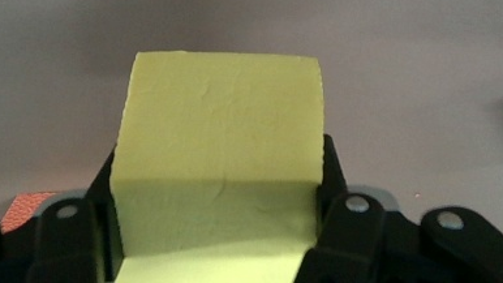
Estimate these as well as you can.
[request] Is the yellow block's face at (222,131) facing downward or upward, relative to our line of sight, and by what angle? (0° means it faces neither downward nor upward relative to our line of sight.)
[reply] upward by 29°
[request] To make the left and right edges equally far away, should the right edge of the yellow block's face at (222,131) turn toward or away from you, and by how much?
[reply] turn it away from me by 3°
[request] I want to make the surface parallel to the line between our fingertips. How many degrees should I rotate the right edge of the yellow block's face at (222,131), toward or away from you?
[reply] turn it toward me by 1°
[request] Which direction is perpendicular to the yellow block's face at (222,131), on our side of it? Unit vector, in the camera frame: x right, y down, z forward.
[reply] (0.01, -0.47, -0.88)
